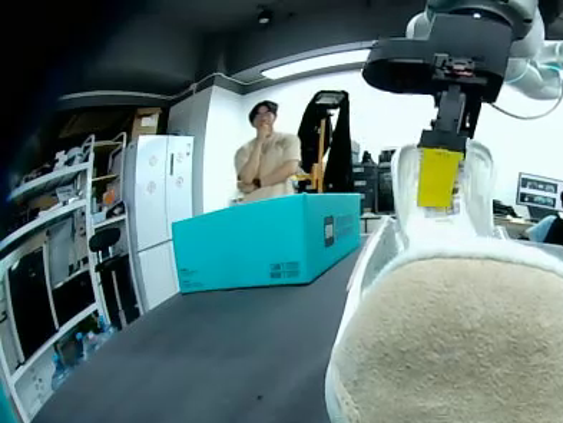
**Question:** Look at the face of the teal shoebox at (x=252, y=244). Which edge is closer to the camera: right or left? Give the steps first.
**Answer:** Normal (right, down, forward): [-0.47, 0.06, -0.88]
Result: right

